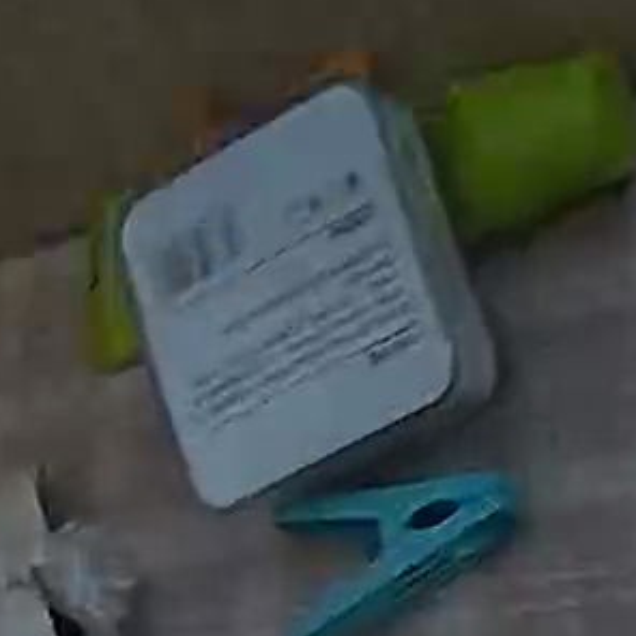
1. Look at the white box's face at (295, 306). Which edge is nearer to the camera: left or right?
Right
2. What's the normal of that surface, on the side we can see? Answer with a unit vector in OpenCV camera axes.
(-0.48, -0.07, -0.88)
